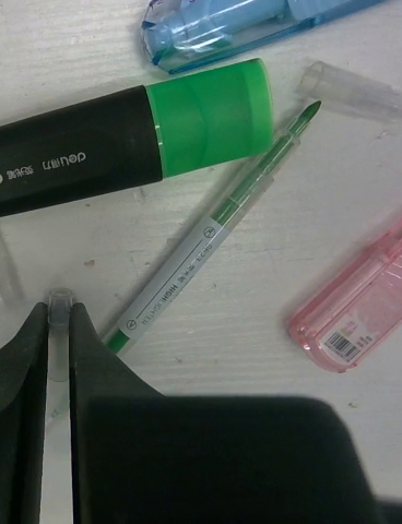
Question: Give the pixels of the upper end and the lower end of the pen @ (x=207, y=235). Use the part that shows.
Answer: (x=320, y=102) and (x=110, y=348)

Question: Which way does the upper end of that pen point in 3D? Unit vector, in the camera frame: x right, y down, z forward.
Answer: (0.64, -0.76, -0.06)

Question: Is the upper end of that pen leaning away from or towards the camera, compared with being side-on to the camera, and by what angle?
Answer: 0 deg

